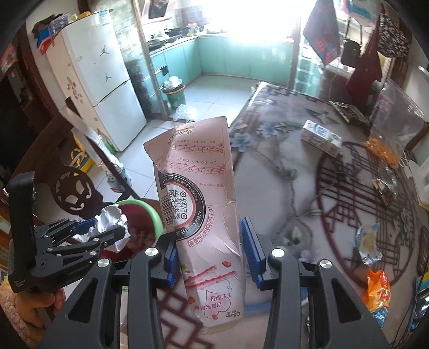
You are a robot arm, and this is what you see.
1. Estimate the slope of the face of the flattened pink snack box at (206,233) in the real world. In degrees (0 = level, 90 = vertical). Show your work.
Normal (right, down, forward): x=0.21, y=-0.27, z=-0.94
Up: x=-0.09, y=-0.58, z=-0.81
Result: 26 degrees
